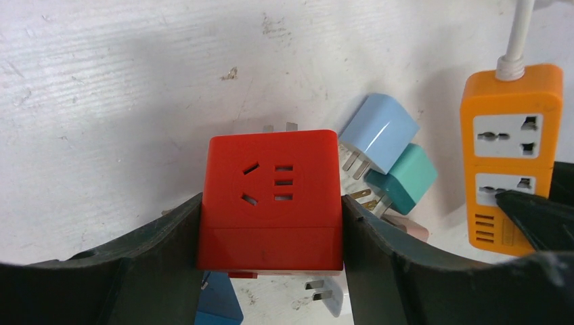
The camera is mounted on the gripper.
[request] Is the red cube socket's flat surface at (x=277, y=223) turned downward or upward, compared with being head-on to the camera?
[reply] upward
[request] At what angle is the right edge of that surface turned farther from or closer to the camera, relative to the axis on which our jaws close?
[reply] 4 deg closer to the camera
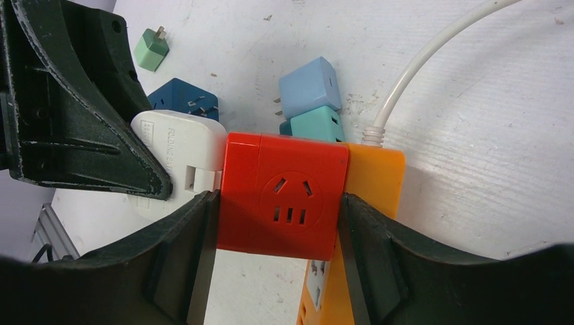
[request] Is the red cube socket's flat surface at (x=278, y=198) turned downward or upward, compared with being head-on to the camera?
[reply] downward
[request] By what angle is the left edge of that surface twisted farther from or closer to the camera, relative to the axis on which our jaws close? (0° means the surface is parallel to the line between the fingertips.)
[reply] 4 deg closer to the camera
